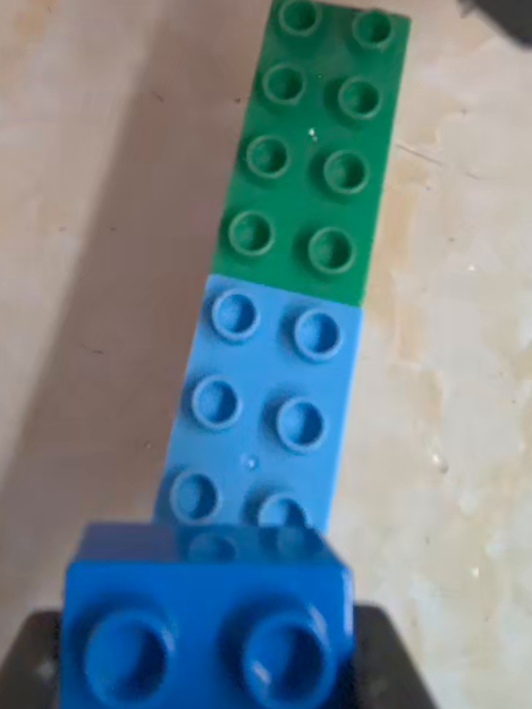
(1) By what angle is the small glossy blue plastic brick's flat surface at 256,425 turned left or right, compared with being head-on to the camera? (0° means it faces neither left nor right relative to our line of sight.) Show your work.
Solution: Normal (right, down, forward): x=-0.01, y=-0.17, z=-0.98
Result: left by 1 degree
